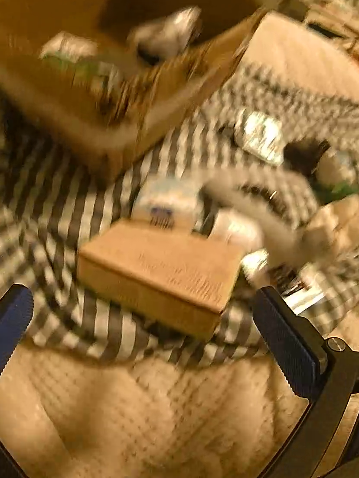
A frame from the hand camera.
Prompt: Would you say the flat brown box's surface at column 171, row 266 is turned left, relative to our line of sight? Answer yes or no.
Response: No.

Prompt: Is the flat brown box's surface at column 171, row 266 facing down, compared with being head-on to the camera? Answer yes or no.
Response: No.

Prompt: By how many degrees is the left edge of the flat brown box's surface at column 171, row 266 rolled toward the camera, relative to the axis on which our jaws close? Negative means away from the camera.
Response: 5

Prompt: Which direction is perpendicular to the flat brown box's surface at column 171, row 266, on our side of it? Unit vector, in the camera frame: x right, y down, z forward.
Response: [0.18, -0.81, -0.56]

